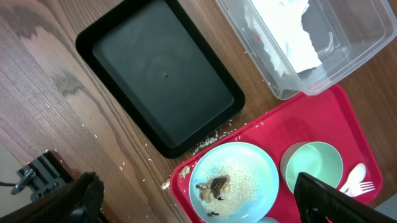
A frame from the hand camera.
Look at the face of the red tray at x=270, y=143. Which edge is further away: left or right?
Right.
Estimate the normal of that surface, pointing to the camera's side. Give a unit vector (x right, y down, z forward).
[0.10, 0.06, -0.99]
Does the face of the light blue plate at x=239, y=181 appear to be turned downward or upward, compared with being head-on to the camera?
Down.
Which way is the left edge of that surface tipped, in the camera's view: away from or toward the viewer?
Toward.
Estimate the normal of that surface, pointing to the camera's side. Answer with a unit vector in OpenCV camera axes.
[0.10, 0.09, -0.99]
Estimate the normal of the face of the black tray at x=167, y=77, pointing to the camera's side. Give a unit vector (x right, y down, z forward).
[0.08, 0.09, -0.99]
